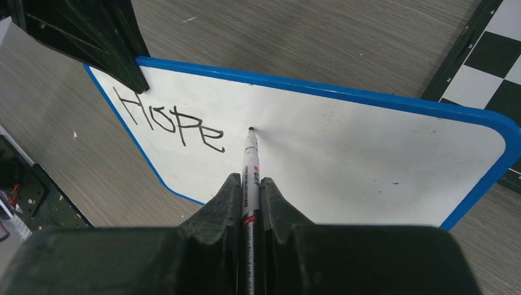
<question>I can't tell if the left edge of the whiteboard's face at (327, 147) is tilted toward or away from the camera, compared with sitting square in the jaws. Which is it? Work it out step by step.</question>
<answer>Normal (right, down, forward): x=-0.41, y=0.70, z=-0.59
Line between the fingertips: x=1.00, y=0.00, z=0.02
Result: away</answer>
